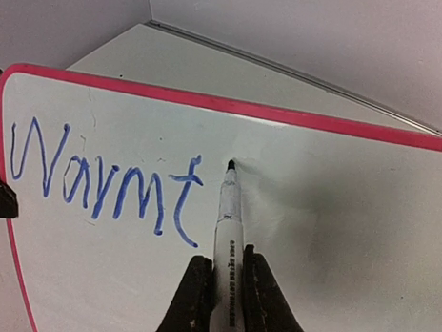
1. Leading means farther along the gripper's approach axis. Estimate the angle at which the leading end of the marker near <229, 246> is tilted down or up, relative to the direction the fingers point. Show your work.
Ends: upper <230, 160>; lower <227, 331>
Axis, lower to upper (right, down, forward): x=0.03, y=-0.45, z=0.89
Fingers: x=0.01, y=-0.61, z=0.80
Result: 11 degrees down.
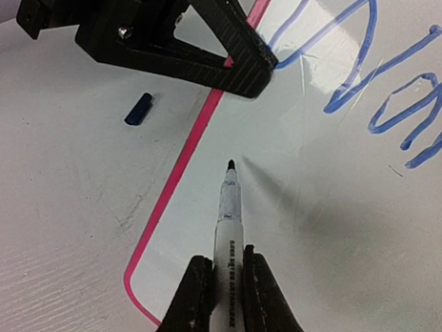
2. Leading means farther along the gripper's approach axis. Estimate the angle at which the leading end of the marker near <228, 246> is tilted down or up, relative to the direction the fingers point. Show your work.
Ends: upper <230, 160>; lower <226, 331>
Axis, lower to upper (right, down, forward): x=0.04, y=-0.54, z=0.84
Fingers: x=0.01, y=-0.61, z=0.80
Result: 4 degrees down.
